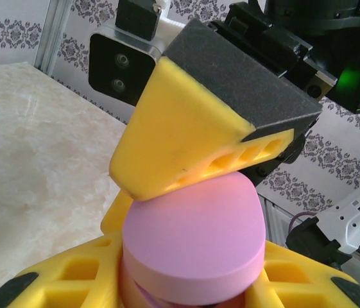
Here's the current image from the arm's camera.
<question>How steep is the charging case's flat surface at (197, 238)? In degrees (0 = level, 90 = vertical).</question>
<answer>28°</answer>
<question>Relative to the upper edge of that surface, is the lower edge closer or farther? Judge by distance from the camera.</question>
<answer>closer</answer>
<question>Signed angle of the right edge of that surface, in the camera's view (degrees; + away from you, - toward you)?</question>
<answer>4</answer>
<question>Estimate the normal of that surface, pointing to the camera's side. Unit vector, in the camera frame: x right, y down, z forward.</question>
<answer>[0.01, -0.86, -0.51]</answer>
